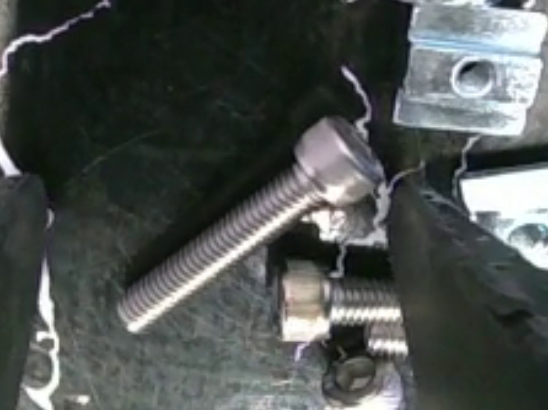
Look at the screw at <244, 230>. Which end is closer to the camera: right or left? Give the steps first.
Ends: left <121, 320>; right <365, 142>
Axis, right to left (right, down, forward): [-0.74, 0.54, 0.39]
Result: Right
